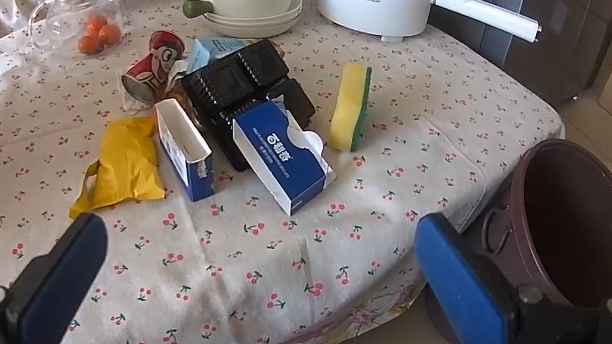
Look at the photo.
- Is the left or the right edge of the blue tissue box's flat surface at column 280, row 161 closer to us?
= left
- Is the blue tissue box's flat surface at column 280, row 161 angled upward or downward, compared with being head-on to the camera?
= up
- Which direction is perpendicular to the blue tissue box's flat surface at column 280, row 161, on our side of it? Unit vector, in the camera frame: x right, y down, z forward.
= x=0.47, y=-0.31, z=-0.83
